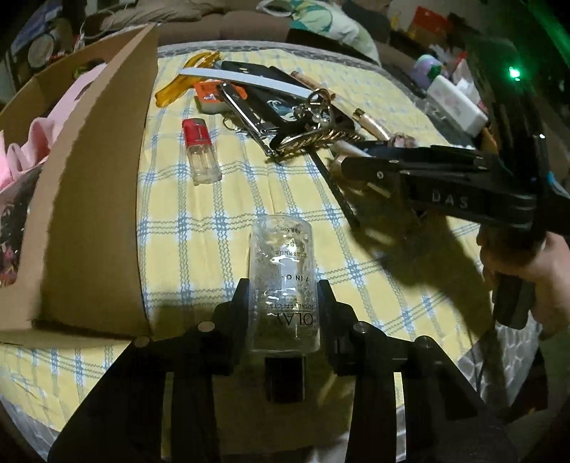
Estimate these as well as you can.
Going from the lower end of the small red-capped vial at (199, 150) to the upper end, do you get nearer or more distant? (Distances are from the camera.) More distant
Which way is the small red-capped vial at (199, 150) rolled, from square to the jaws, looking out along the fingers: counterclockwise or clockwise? Counterclockwise
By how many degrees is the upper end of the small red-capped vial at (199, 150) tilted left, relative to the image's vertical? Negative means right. 11
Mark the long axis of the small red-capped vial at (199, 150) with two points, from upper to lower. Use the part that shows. (193, 116) and (207, 184)
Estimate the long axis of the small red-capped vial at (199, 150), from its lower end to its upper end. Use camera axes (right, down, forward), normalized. [-0.34, -0.91, 0.24]
